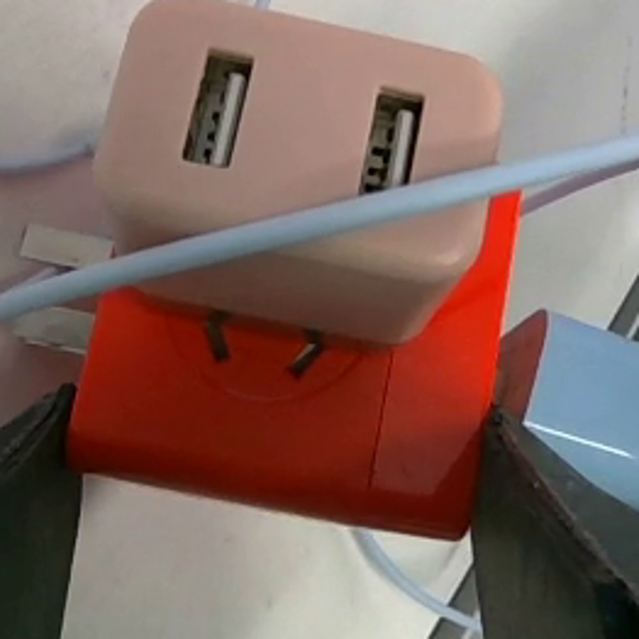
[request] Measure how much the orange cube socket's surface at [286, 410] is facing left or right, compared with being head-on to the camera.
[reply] right by 2°
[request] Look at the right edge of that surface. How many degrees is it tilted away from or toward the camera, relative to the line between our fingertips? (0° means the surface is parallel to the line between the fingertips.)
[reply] away from the camera by 5°
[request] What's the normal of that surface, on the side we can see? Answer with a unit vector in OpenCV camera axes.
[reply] (0.07, -0.16, -0.98)
